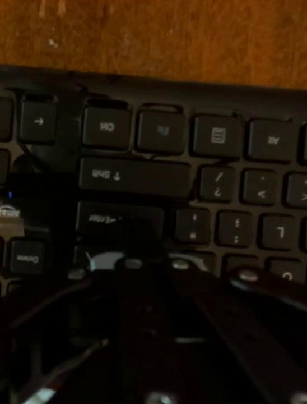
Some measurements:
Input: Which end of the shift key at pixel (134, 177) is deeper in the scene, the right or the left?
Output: the right end
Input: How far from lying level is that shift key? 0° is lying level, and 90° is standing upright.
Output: 0 degrees
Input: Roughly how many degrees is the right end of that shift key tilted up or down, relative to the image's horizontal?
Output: 5 degrees down
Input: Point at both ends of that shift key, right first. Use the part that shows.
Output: (191, 182) and (79, 173)
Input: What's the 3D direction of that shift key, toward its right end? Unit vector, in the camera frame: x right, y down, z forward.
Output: (0.97, 0.08, 0.24)
